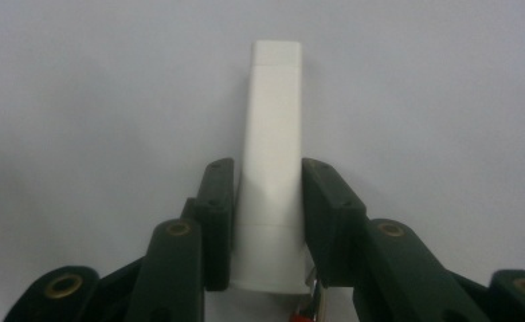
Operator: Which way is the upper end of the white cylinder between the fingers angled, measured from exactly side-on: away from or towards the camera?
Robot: Away.
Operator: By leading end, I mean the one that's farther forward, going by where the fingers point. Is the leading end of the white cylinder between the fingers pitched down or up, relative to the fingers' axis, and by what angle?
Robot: Up by 57 degrees.
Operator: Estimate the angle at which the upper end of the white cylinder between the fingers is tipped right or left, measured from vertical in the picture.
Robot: Right by 3 degrees.
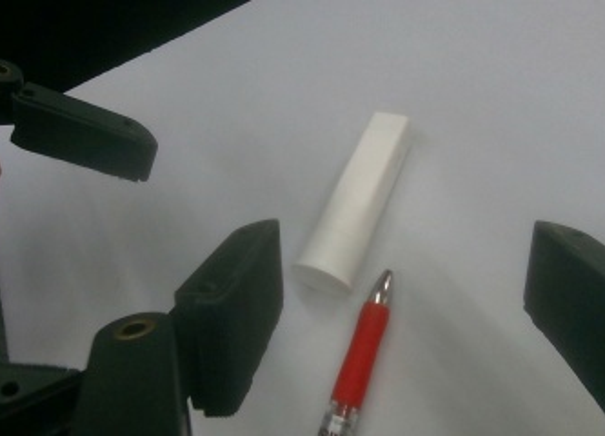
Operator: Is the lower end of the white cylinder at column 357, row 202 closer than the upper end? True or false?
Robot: True.
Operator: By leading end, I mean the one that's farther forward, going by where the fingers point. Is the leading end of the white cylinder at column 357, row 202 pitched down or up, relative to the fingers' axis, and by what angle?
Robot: Up by 42 degrees.
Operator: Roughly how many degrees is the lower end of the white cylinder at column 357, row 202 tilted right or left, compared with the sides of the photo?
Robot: Left by 24 degrees.
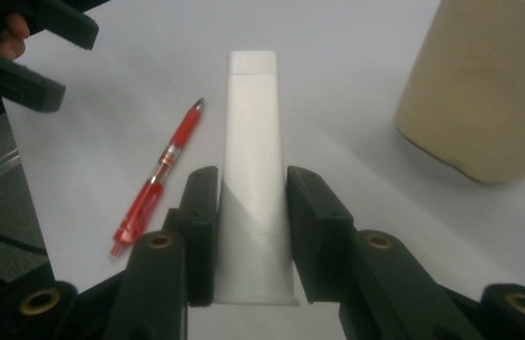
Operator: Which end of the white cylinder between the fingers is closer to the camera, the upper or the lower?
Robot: Lower.
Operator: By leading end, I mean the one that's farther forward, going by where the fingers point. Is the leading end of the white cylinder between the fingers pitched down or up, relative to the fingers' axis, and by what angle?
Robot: Up by 50 degrees.
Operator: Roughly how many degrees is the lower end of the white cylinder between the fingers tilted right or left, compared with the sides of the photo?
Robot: Right by 2 degrees.
